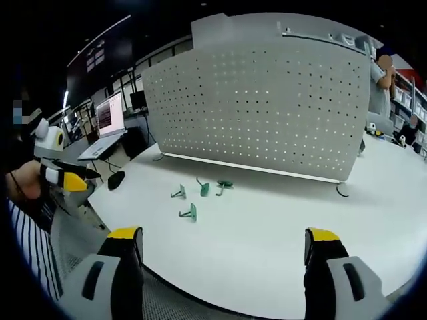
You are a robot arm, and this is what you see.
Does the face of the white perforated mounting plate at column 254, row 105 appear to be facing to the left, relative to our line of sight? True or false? True.
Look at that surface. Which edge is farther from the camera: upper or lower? Lower.
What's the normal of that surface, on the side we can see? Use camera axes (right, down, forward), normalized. (-0.46, 0.52, -0.72)
